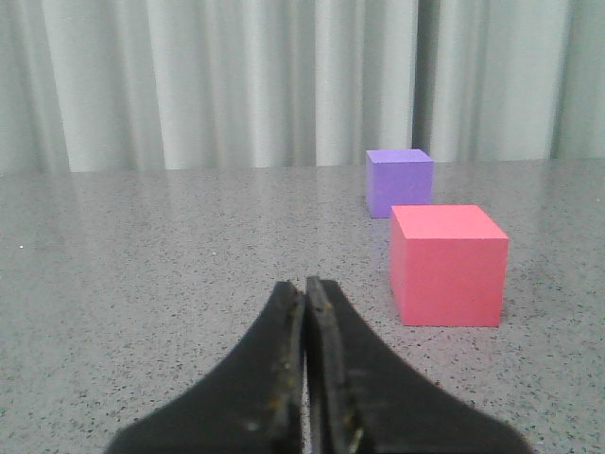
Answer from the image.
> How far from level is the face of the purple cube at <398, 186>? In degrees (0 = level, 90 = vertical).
90°
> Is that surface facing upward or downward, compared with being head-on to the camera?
Down
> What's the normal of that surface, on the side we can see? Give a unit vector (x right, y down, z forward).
[0.00, 0.37, -0.93]
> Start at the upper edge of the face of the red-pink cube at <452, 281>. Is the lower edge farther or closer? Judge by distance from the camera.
Farther
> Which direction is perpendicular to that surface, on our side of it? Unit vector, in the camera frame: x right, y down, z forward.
[-0.07, 0.38, -0.92]
